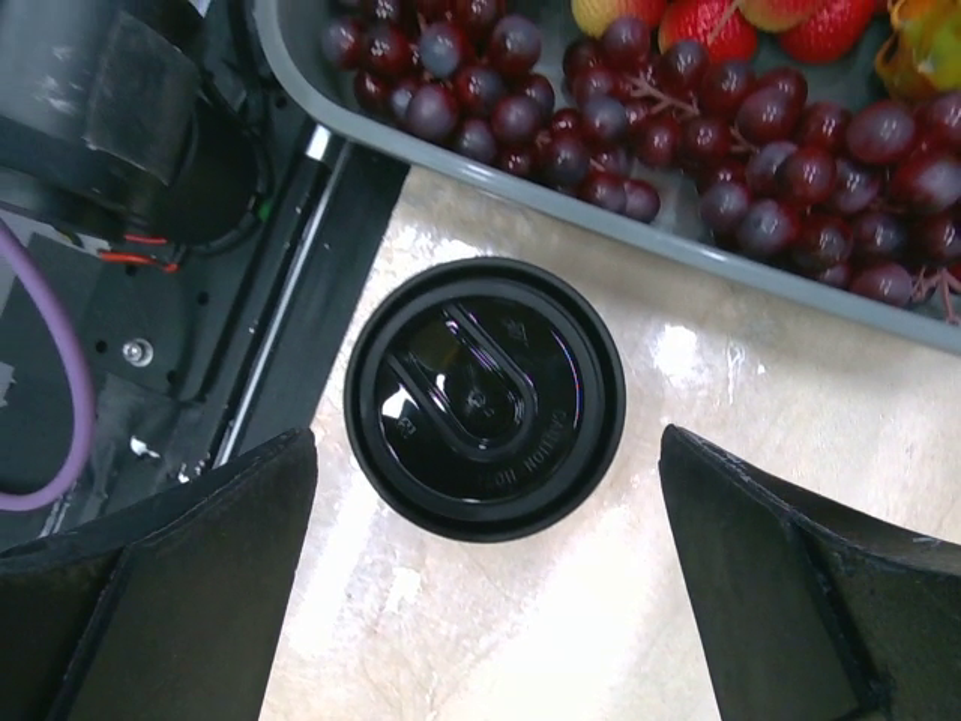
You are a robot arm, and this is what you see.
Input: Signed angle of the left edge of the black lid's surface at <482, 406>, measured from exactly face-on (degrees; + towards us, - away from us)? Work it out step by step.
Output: Normal (right, down, forward): [-0.08, -0.03, -1.00]
Result: -4
